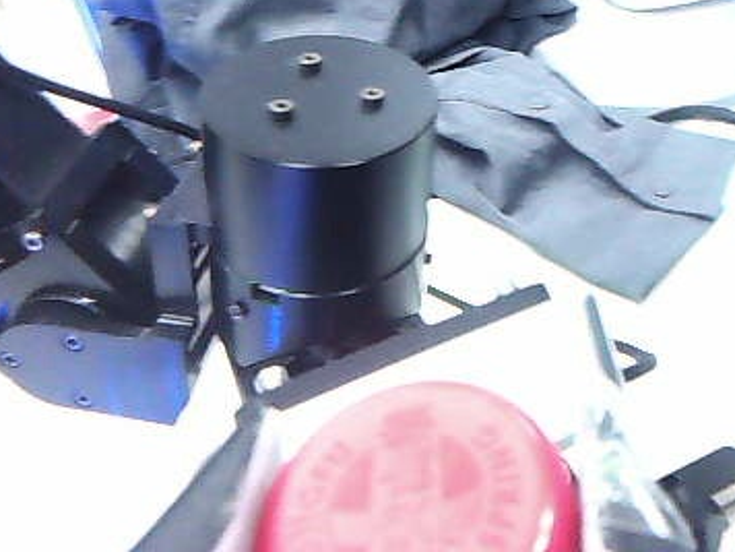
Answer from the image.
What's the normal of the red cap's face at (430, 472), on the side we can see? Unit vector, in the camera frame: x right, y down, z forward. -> x=-0.11, y=-0.72, z=-0.68
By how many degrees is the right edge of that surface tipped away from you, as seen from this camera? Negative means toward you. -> -5
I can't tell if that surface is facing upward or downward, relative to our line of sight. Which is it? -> up
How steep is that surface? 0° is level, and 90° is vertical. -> 6°
